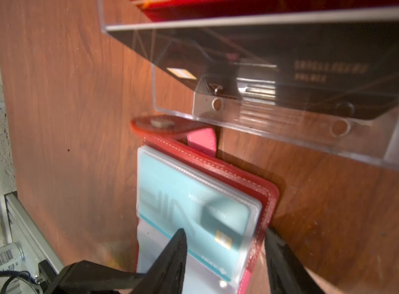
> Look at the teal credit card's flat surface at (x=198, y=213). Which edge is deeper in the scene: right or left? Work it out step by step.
Normal (right, down, forward): [-0.59, 0.19, -0.78]
Result: the left edge
